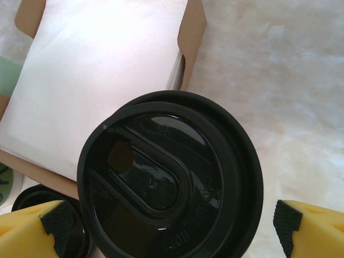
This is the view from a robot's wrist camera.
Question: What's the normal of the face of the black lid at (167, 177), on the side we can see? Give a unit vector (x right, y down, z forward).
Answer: [-0.34, -0.16, -0.92]

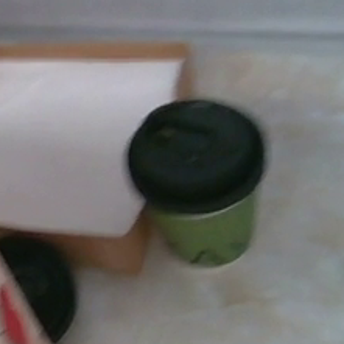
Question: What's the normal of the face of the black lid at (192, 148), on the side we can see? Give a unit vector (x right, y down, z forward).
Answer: [-0.16, -0.59, -0.79]

